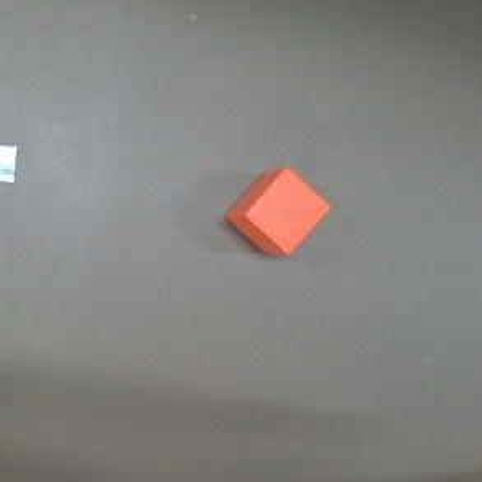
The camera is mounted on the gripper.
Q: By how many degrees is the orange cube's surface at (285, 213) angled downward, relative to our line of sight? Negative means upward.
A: 0
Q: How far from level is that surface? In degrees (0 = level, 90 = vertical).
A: 1 degree
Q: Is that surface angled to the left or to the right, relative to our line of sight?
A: Right
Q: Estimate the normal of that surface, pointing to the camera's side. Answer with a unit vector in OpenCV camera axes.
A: x=0.35, y=0.03, z=-0.94
